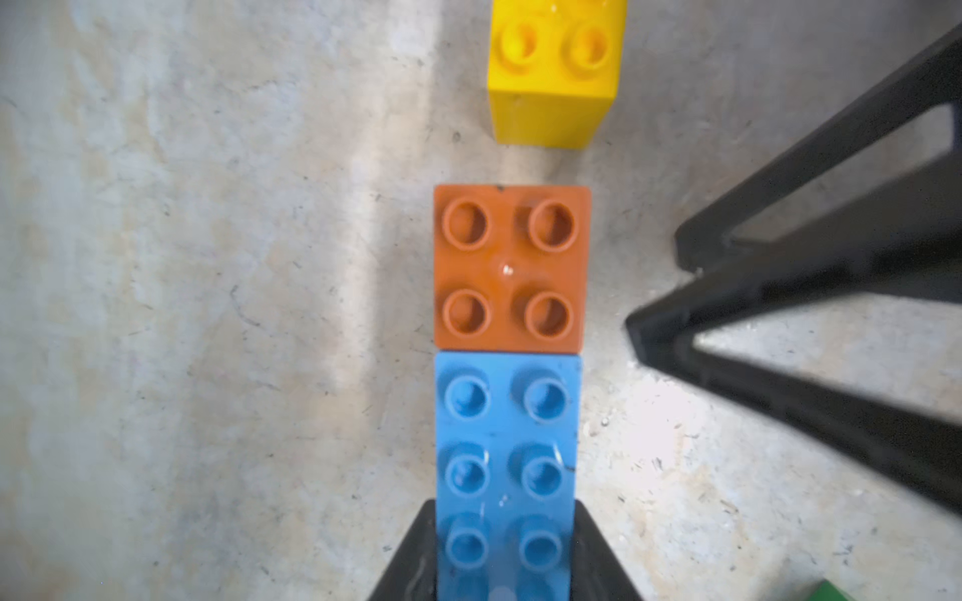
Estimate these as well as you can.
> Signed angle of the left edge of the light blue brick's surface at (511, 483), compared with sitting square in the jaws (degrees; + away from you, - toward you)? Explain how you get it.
Normal (right, down, forward): [-0.04, 0.08, -1.00]
Line between the fingertips: [1.00, -0.01, -0.03]
Result: 1
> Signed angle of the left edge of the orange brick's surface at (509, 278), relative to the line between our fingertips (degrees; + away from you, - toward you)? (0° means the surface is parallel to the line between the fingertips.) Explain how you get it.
Normal (right, down, forward): [-0.05, 0.06, -1.00]
Line between the fingertips: [1.00, -0.01, -0.03]
Result: 2
